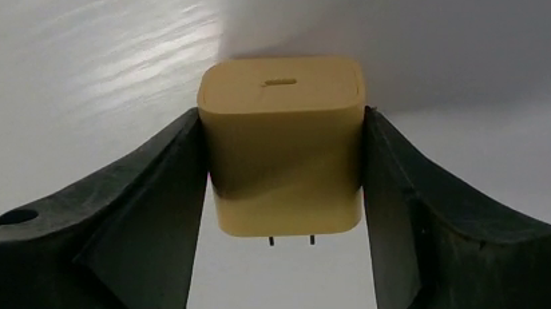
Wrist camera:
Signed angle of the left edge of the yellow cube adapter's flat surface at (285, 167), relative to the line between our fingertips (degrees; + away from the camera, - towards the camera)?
0
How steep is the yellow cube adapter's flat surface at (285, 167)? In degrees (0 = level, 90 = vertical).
4°
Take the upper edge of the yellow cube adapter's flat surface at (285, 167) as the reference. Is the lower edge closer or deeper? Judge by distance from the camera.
deeper
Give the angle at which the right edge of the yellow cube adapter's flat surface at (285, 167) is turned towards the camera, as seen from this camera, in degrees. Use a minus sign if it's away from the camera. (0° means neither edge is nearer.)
3
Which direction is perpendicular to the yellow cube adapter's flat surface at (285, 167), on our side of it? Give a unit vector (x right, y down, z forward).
[-0.06, 0.59, -0.80]
